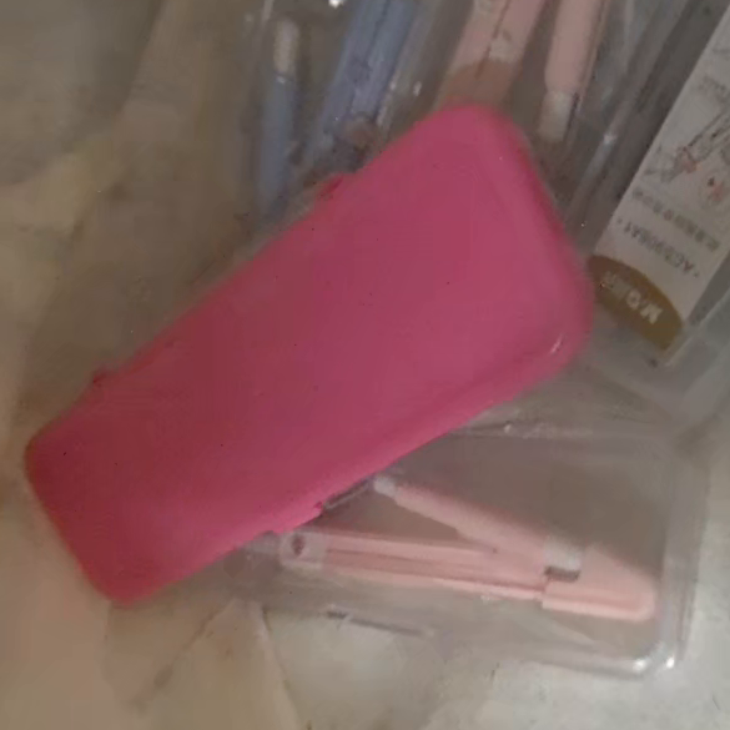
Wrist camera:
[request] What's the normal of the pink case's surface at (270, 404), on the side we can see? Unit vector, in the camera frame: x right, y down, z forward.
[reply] x=-0.48, y=0.14, z=-0.87
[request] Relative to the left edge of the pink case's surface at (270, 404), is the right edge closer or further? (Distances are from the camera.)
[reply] closer
